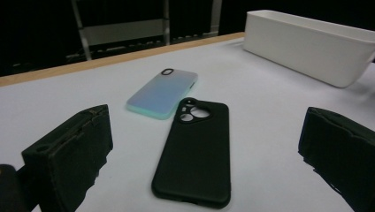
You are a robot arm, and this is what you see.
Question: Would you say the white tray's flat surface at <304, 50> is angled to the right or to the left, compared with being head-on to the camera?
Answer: To the left.

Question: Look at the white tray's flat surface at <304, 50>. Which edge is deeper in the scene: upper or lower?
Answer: The lower edge.

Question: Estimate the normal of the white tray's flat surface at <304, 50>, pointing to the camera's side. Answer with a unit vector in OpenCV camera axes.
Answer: (-0.81, 0.36, -0.47)

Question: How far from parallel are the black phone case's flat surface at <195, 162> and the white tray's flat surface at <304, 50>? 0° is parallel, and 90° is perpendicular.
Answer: 87°.

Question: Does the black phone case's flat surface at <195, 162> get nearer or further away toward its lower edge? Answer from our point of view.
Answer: Nearer.

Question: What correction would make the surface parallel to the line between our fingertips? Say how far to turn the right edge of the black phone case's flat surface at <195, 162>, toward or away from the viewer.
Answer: Turn it 2° toward the viewer.

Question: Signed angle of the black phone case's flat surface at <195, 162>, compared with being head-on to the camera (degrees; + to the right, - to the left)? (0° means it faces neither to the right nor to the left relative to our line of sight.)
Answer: 5

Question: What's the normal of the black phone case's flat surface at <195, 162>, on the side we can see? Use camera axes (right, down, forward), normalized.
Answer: (0.04, -0.81, -0.58)

